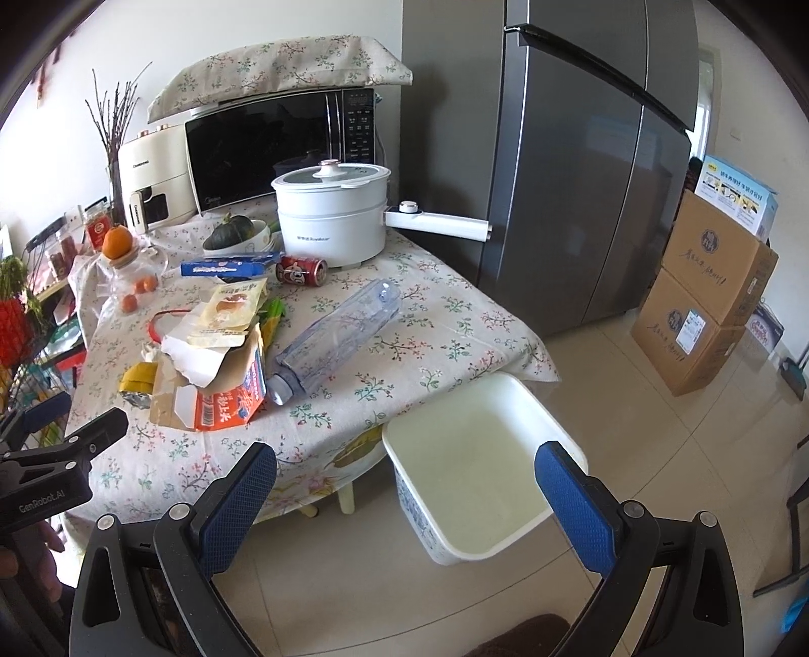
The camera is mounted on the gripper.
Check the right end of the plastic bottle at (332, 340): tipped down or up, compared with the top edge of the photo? up
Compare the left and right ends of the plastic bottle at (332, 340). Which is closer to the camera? left
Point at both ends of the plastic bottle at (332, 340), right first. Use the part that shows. (399, 288) and (268, 395)
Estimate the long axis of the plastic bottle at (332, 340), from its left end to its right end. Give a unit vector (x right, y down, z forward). [0.39, -0.42, 0.82]
